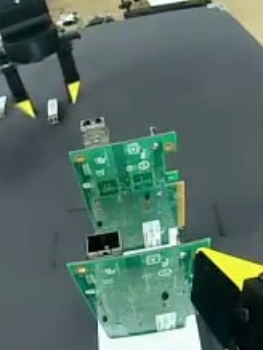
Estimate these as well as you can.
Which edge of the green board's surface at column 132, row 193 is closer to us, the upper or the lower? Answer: the upper edge
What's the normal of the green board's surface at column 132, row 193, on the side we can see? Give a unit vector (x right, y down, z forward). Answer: [0.14, 0.70, -0.71]
